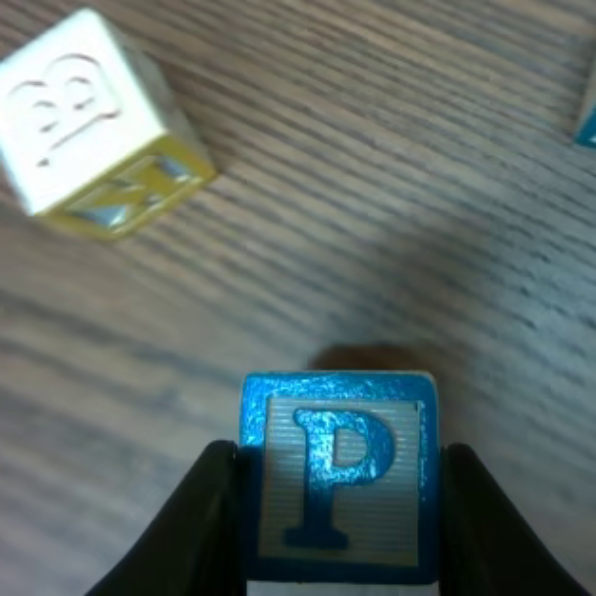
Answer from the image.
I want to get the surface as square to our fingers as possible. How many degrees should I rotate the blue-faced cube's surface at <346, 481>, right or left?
turn it right by 3 deg
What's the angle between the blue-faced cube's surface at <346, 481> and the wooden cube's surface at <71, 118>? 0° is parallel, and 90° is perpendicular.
8 deg
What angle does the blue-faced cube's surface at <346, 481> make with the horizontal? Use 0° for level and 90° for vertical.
6 deg
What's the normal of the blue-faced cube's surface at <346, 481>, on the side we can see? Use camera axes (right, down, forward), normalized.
(-0.15, -0.15, -0.98)
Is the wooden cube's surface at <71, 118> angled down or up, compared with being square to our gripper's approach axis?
up
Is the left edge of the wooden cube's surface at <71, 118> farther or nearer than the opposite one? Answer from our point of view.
farther
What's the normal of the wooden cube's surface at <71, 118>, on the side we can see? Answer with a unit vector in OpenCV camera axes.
(-0.23, -0.04, -0.97)
